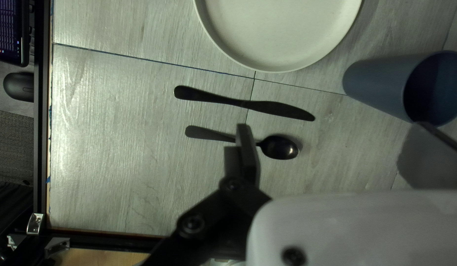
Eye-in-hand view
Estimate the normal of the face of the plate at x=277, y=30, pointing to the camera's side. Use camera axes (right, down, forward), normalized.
[0.14, 0.24, -0.96]
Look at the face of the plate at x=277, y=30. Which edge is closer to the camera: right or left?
Left.
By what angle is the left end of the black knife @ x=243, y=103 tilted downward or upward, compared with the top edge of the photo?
Up by 10 deg.
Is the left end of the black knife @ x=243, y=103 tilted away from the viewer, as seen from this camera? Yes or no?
No.
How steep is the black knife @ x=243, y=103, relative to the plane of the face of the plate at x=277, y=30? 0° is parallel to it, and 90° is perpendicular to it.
0 deg.
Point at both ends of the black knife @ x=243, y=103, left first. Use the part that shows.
x=173, y=91 and x=315, y=116
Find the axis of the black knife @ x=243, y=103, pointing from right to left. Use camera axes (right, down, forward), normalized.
[-0.97, -0.15, -0.18]
